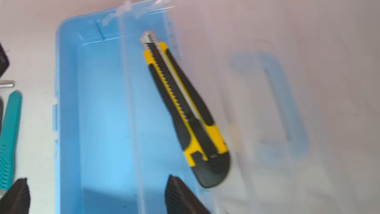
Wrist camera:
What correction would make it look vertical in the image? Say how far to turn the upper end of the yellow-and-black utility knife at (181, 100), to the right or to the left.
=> turn it right by 27 degrees
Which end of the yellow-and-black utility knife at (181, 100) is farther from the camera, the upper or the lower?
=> upper
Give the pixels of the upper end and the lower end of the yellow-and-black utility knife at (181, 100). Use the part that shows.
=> (145, 32) and (224, 183)
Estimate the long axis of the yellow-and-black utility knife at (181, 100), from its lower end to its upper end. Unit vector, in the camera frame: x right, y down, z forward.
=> [-0.45, -0.88, 0.16]
